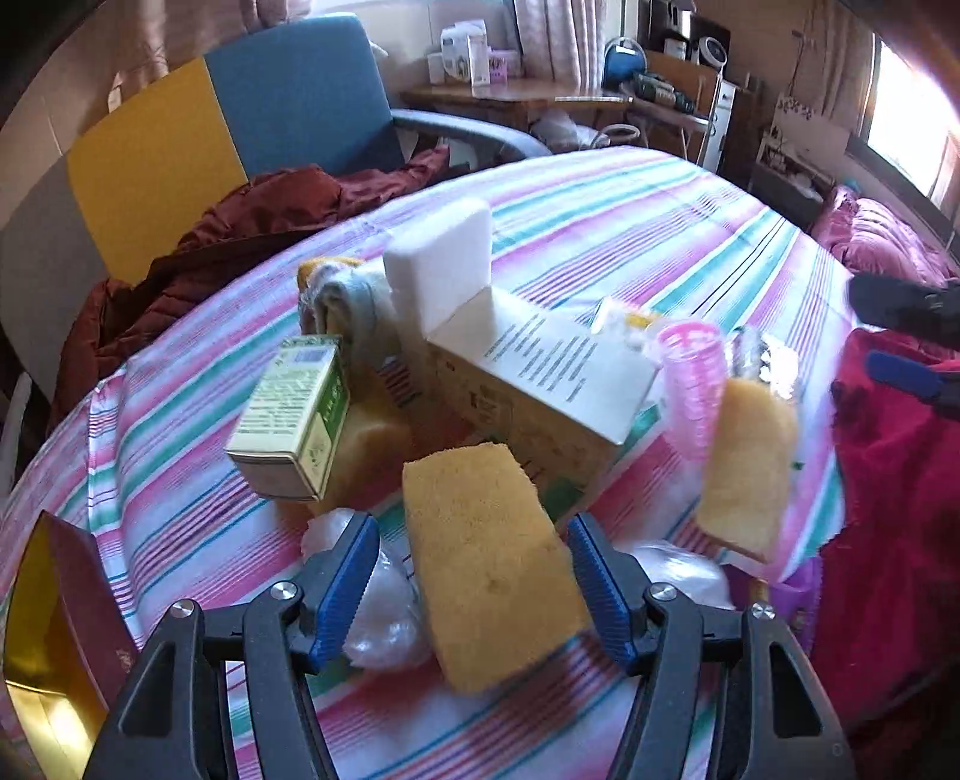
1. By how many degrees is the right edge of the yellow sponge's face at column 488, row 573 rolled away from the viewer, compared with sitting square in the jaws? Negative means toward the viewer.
-3
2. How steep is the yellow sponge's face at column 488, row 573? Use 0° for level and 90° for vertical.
1 deg.
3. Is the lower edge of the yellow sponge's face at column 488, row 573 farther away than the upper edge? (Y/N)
N
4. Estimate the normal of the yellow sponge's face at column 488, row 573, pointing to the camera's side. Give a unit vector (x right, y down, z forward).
x=-0.02, y=-0.61, z=-0.79
